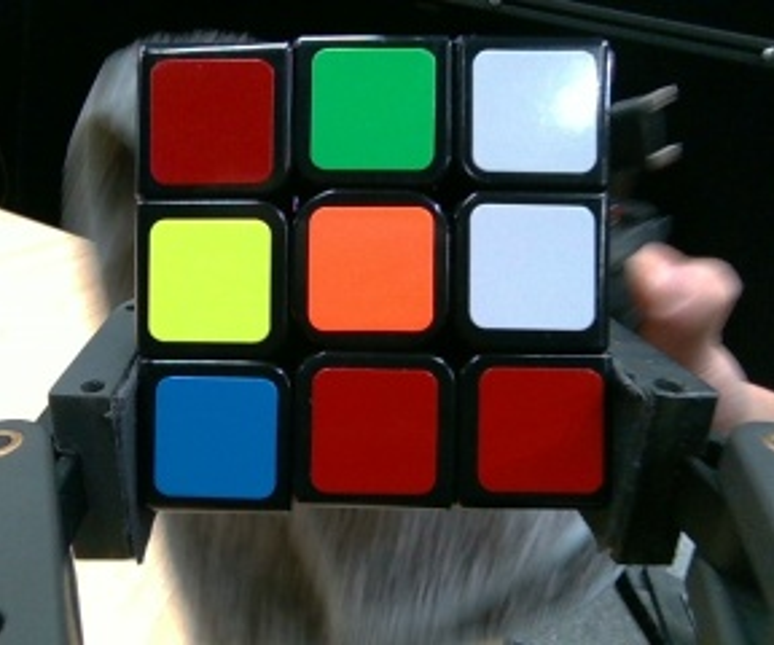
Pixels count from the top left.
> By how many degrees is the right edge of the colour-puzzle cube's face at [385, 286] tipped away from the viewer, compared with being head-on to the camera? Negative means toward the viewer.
7
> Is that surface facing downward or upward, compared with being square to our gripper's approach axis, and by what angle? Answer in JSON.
{"direction": "up", "degrees": 14}
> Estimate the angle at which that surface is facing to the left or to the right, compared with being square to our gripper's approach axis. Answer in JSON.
{"direction": "left", "degrees": 3}
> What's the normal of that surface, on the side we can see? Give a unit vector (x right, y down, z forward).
x=0.12, y=0.07, z=-0.99
